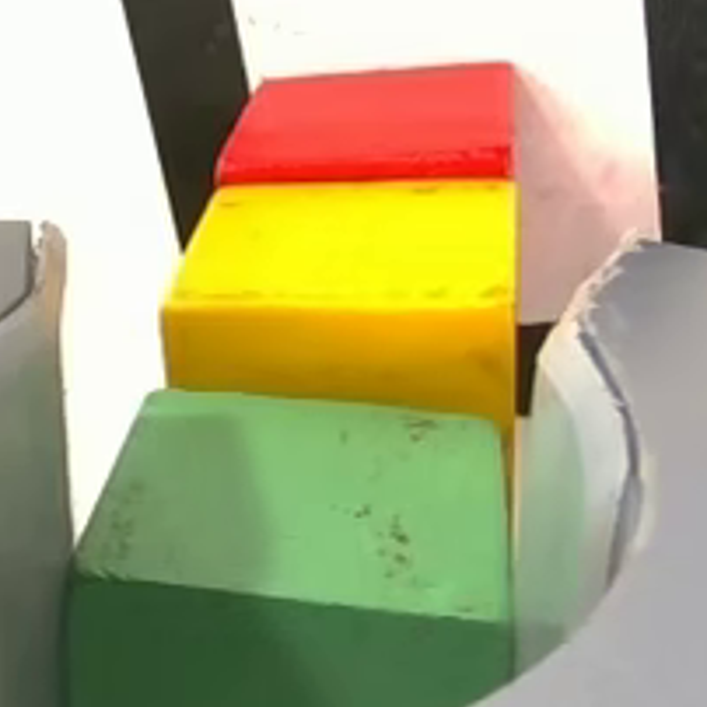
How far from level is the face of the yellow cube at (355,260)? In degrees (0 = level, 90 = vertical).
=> 87°
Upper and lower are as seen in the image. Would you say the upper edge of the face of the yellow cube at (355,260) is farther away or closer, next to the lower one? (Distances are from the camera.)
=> Farther away
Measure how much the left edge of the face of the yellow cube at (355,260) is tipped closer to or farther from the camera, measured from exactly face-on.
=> Farther by 5°
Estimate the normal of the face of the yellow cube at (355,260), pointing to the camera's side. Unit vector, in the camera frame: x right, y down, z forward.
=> [-0.03, -0.91, -0.42]
